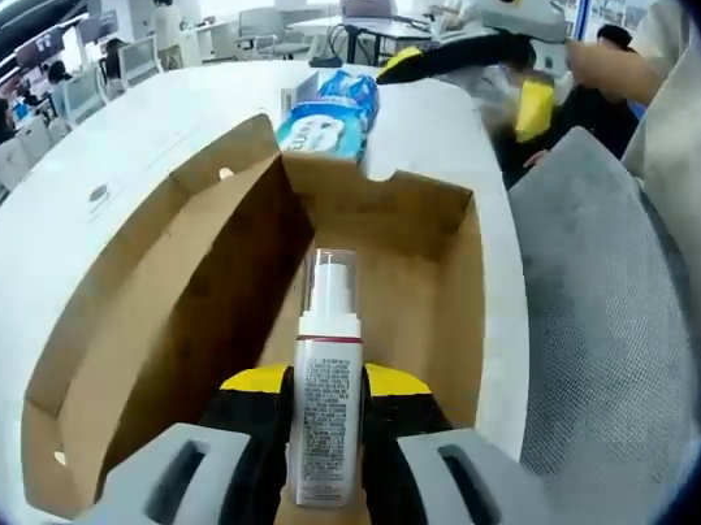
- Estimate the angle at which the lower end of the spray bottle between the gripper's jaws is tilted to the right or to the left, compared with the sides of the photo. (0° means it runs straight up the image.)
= To the left by 4 degrees
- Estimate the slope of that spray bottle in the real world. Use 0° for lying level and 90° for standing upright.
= 10 degrees
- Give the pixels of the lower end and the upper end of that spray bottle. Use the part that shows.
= column 318, row 507 and column 334, row 250
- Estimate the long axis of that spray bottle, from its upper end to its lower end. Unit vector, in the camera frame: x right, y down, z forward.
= x=-0.02, y=0.91, z=-0.41
